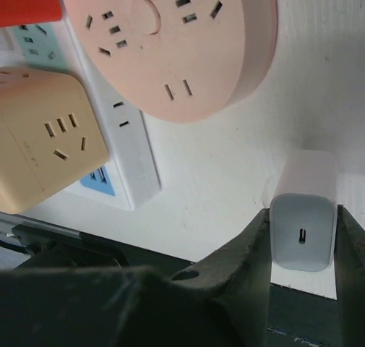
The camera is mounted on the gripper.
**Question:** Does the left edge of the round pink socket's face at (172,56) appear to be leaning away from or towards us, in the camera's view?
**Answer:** Away

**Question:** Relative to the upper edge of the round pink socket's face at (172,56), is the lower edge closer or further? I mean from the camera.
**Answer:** Further

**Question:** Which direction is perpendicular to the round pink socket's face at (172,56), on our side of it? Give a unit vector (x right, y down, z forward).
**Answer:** [-0.63, 0.49, -0.60]

